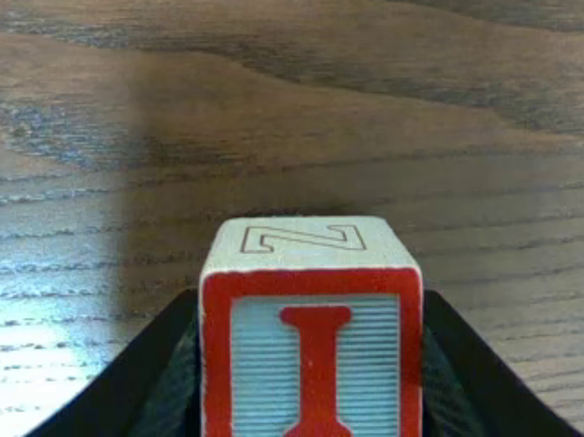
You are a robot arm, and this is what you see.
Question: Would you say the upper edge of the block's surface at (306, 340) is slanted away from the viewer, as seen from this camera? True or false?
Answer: False.

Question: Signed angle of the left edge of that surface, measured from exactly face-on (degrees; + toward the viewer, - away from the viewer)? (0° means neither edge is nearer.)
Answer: 7

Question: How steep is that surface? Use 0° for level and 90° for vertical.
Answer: 2 degrees.

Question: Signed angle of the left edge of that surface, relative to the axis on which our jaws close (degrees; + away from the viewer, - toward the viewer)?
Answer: -6

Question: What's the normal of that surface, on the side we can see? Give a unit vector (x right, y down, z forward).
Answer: [0.09, 0.24, -0.97]

